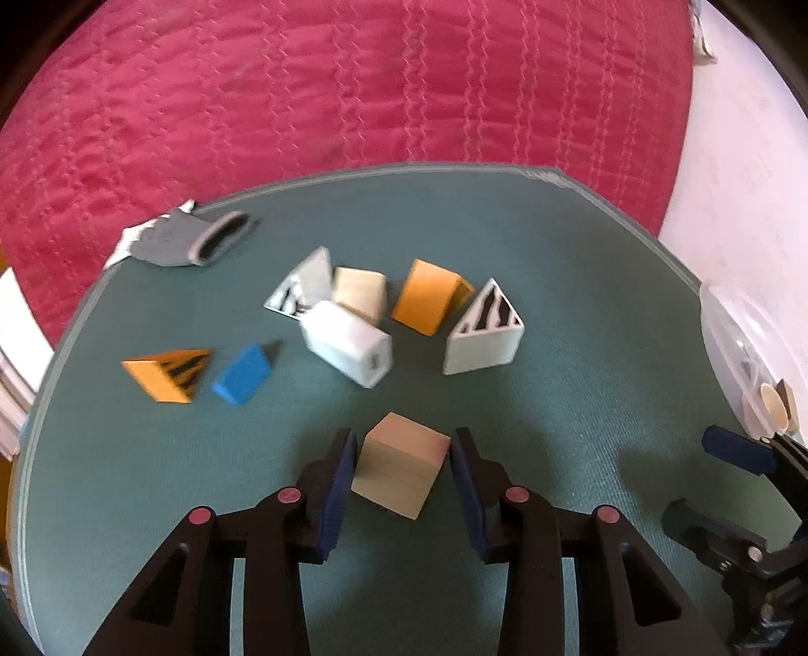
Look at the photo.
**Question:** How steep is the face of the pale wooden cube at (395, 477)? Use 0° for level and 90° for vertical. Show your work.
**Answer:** Normal (right, down, forward): (-0.33, 0.17, -0.93)
Up: (0.00, -0.70, -0.71)
Result: 57 deg

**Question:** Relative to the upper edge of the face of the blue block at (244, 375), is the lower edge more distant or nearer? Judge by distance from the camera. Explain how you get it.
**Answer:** Normal (right, down, forward): (0.87, 0.32, -0.37)
Result: more distant

